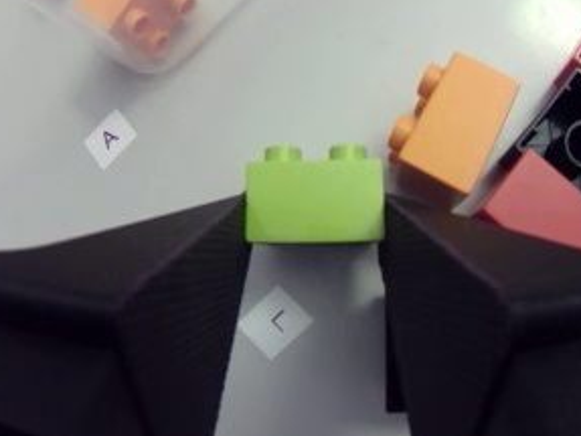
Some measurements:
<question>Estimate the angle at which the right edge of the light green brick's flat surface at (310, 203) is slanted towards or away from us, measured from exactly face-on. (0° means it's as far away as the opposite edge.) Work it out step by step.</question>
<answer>Normal (right, down, forward): [-0.08, -0.02, -1.00]
Result: 2 degrees towards.</answer>
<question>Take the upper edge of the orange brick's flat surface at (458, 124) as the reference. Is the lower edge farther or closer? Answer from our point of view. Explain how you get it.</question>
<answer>Normal (right, down, forward): [-0.21, -0.12, -0.97]
Result: Closer.</answer>
